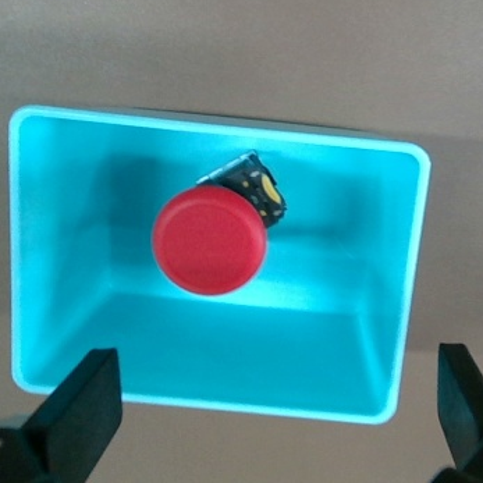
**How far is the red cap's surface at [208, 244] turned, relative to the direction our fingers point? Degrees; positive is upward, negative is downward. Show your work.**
Normal (right, down, forward): (-0.16, 0.35, -0.92)
Fingers: (0.14, -0.24, 0.96)
Result: -6

